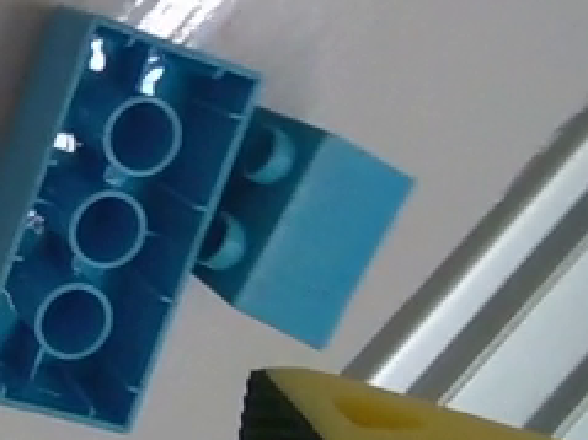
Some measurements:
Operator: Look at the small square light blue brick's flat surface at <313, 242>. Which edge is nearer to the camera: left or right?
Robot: left
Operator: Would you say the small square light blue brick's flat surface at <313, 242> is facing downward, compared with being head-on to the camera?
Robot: yes
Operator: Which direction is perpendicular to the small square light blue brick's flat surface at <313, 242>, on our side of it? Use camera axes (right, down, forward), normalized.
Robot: (0.50, 0.29, -0.82)
